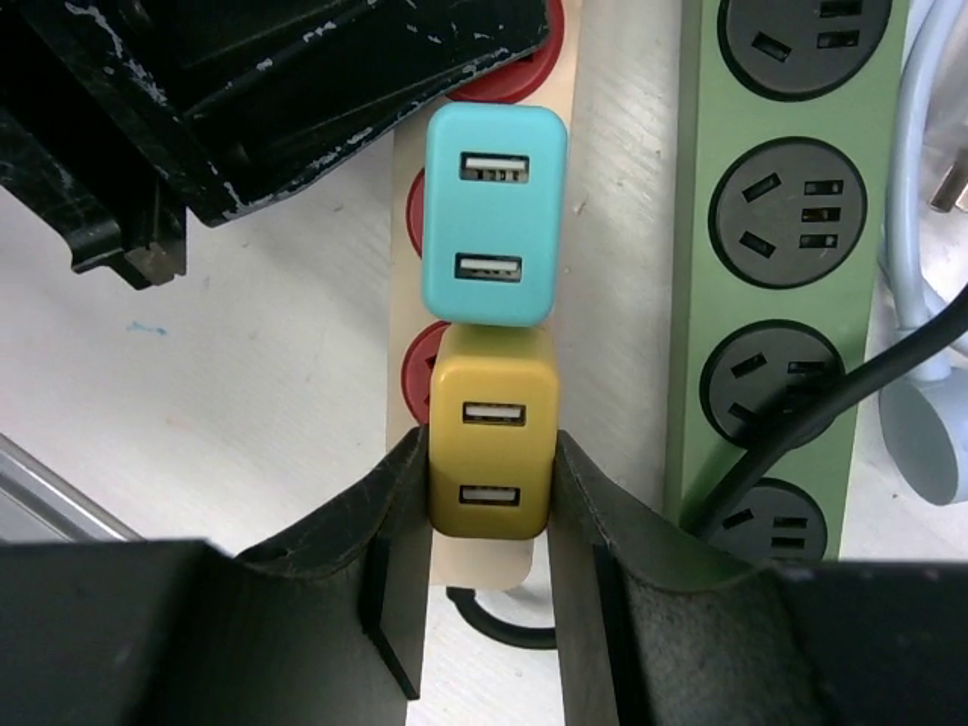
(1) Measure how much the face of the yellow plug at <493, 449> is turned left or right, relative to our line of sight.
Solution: 0°
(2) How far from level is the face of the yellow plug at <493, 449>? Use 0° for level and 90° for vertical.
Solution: 10°
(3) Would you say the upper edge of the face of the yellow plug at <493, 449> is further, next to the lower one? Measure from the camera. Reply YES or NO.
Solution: NO
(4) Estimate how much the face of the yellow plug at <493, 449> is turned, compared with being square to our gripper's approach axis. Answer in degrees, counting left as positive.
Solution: 0
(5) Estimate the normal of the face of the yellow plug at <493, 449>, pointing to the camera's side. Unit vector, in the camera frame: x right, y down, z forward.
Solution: [-0.02, 0.22, -0.98]
